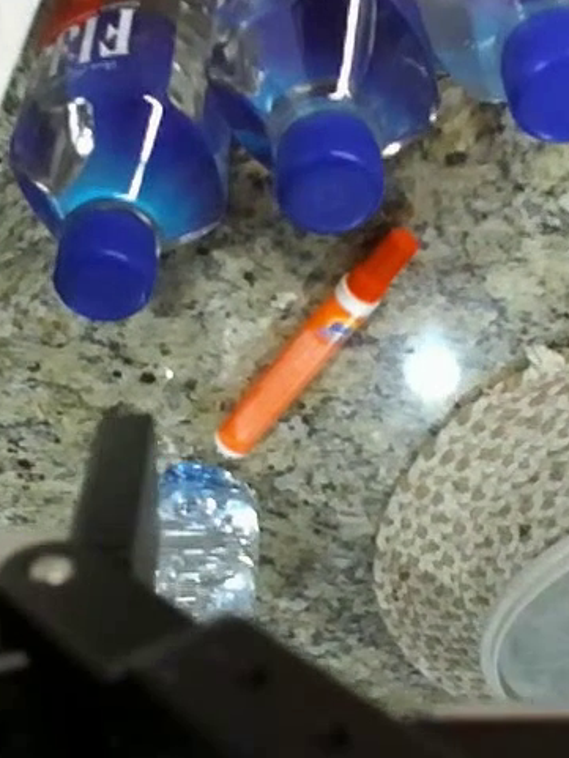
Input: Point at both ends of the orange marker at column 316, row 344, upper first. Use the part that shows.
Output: column 410, row 232 and column 223, row 454
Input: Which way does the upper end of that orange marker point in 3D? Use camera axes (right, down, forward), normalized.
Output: (0.49, -0.59, -0.64)
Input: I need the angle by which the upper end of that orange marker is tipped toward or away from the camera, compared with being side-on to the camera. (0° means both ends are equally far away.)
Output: 38° toward the camera
